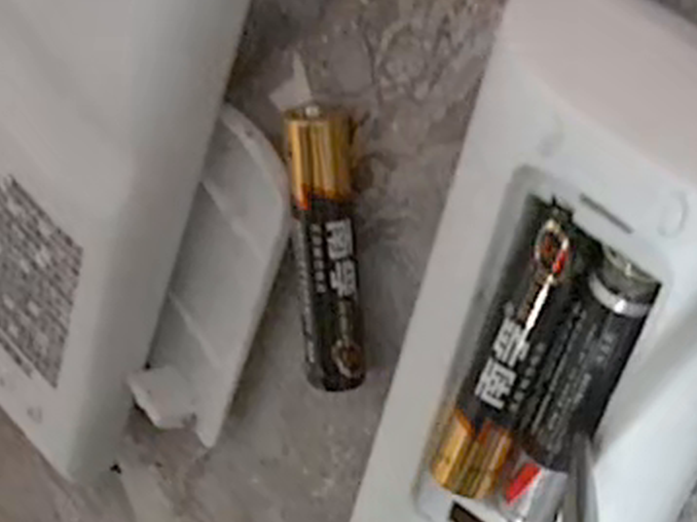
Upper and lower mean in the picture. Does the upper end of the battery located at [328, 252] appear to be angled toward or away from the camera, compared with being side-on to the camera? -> toward
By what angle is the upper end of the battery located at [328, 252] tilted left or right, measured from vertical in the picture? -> 5 degrees left
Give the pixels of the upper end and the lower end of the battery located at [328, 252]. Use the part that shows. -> [315, 106] and [341, 390]
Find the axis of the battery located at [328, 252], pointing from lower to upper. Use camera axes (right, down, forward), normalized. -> (-0.07, -0.95, -0.30)
